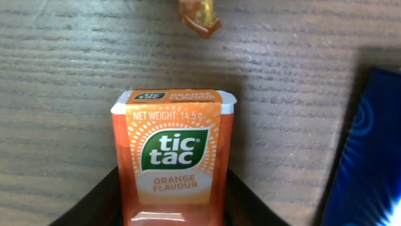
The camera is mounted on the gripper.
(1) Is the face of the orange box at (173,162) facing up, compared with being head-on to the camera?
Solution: no
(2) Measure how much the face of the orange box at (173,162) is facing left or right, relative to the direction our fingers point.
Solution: right by 4°
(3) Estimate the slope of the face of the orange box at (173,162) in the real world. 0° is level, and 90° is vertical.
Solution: 3°
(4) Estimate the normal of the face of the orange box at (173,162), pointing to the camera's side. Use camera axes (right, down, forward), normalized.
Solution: x=0.13, y=0.31, z=-0.94
